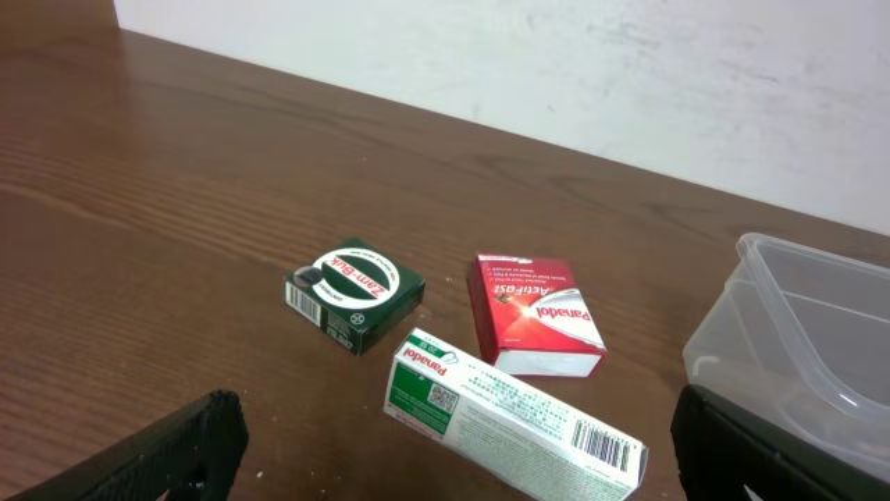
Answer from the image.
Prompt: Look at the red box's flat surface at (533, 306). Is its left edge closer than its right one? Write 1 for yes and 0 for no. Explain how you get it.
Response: Normal (right, down, forward): [0.18, -0.75, -0.63]
Result: 1

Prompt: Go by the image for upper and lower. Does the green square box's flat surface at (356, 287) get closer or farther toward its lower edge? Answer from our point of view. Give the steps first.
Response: Normal (right, down, forward): [0.24, -0.74, -0.62]
Result: closer

